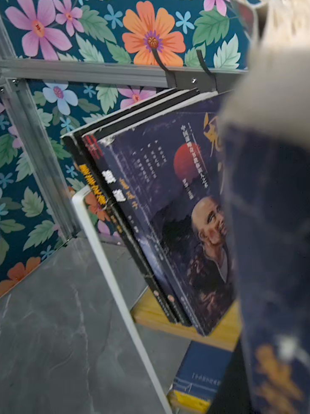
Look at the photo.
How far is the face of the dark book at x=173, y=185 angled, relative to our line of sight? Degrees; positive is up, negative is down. -5
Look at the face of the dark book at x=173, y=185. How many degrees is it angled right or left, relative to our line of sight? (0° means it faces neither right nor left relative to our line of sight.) 32 deg right
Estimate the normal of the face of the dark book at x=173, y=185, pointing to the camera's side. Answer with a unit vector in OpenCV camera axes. [0.48, 0.12, -0.87]
